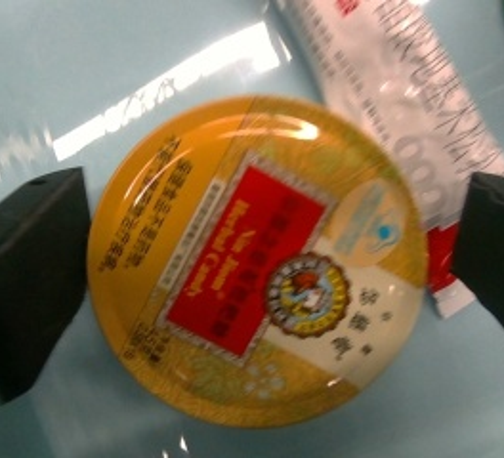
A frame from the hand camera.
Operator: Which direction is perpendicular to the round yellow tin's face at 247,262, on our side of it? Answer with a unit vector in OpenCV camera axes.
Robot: (0.06, 0.06, -1.00)
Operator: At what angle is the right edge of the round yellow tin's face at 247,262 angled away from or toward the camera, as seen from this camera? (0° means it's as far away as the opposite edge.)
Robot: away from the camera by 3°
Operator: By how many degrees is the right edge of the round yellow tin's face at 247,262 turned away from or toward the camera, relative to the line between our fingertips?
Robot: away from the camera by 3°
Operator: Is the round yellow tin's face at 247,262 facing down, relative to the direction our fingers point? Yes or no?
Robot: no
